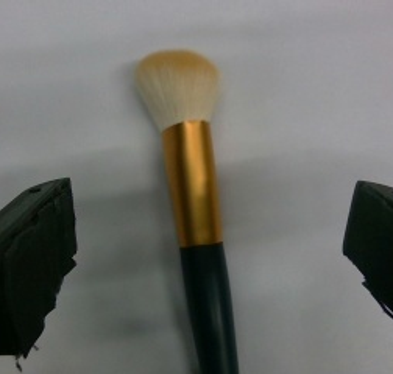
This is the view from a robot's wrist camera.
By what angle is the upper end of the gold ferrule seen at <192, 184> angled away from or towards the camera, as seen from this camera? 3 deg away.
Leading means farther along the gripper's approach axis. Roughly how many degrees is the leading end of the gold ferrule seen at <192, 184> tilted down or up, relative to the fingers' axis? 69 deg up.
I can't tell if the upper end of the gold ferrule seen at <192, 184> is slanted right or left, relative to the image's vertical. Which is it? Left.
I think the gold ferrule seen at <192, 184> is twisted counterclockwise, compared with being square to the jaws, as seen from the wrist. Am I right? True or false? True.
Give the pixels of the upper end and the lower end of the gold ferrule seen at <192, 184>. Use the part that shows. <181, 123> and <203, 245>
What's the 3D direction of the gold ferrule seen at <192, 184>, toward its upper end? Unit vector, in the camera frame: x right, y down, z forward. (-0.18, -0.98, 0.05)
